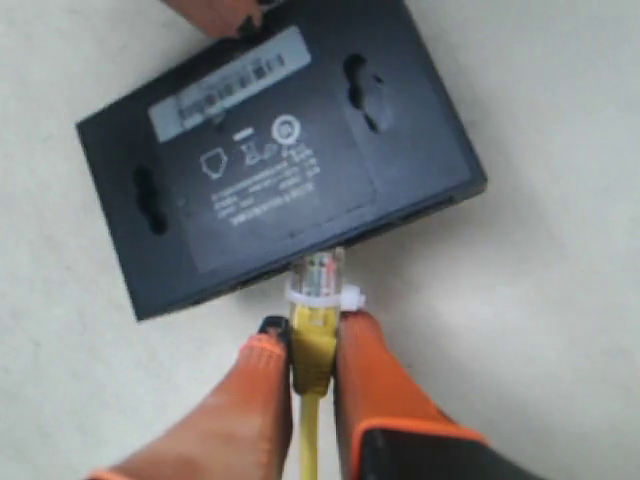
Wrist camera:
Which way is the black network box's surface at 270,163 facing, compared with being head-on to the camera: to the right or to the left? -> to the left
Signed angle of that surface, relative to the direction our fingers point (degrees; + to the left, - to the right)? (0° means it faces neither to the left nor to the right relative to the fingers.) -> 19
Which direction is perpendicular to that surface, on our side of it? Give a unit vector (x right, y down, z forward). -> (-0.29, 0.07, -0.95)
